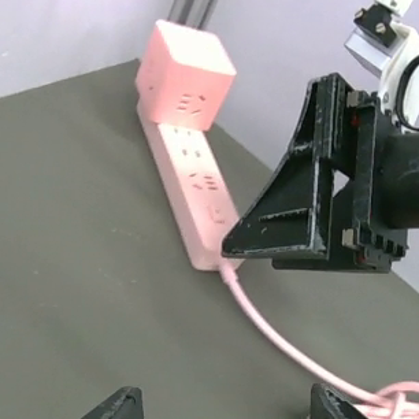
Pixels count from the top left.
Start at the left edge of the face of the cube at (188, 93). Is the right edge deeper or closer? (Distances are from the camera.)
deeper
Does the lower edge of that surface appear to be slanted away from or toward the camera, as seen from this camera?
away from the camera
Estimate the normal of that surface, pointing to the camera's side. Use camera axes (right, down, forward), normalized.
(0.24, 0.65, -0.72)
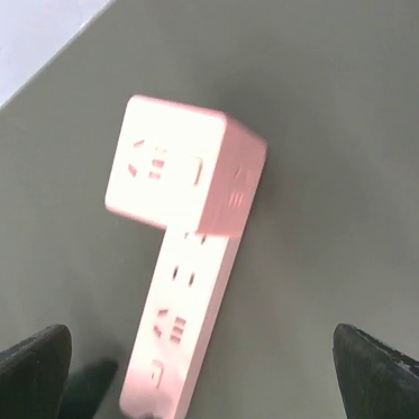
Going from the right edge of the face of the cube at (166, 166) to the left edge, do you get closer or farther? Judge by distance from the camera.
farther
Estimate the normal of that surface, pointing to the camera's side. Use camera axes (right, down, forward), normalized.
(-0.35, -0.04, -0.94)
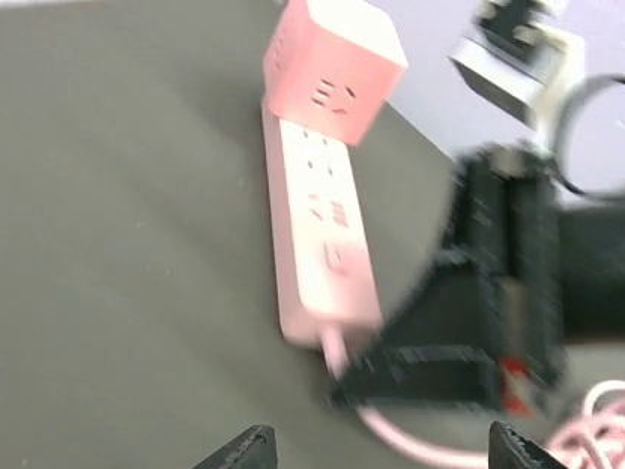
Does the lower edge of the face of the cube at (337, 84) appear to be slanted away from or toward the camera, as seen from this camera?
away from the camera
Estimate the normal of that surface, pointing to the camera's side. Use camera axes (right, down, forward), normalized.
(0.09, 0.71, -0.70)
